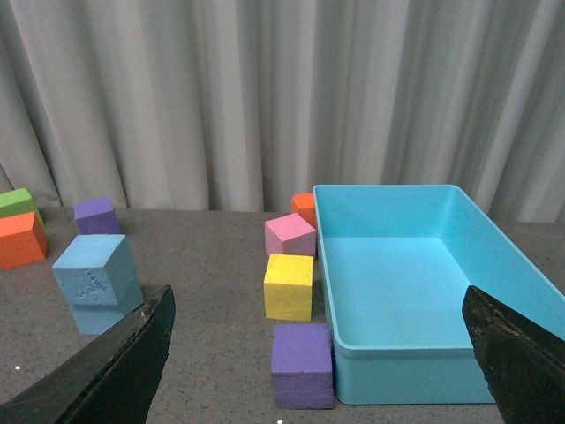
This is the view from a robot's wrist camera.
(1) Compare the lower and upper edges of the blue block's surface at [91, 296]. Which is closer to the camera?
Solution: the upper edge
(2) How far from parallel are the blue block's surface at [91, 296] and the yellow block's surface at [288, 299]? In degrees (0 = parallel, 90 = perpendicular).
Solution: 8 degrees
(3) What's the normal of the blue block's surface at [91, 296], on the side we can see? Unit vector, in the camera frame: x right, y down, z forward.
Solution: [0.02, 0.52, -0.85]
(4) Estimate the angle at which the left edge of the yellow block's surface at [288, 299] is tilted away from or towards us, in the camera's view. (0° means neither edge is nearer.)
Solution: away from us by 8 degrees
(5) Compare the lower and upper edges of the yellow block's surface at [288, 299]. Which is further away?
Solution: the lower edge
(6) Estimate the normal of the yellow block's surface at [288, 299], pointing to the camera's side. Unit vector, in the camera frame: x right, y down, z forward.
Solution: [-0.12, 0.52, -0.85]
